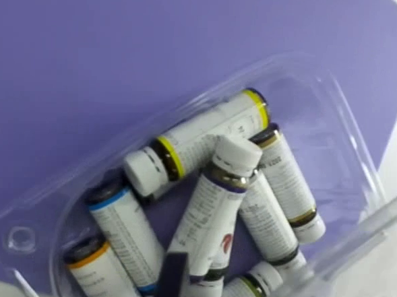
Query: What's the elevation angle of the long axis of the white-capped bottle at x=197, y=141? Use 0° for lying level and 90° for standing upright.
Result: 2°
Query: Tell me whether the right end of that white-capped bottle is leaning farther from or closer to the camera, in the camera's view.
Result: Farther from the camera
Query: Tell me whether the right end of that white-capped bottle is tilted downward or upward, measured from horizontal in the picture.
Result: Upward
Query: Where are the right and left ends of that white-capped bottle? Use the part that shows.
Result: x=263, y=98 and x=131, y=183
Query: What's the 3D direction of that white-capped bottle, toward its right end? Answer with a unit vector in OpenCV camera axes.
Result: (0.80, -0.52, 0.30)
